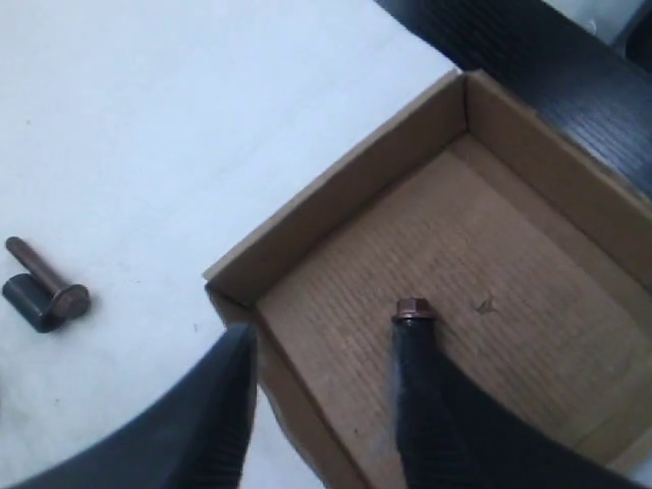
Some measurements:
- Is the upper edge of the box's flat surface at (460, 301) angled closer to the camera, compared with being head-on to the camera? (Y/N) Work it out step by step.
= Normal (right, down, forward): x=-0.24, y=-0.31, z=-0.92
Result: N
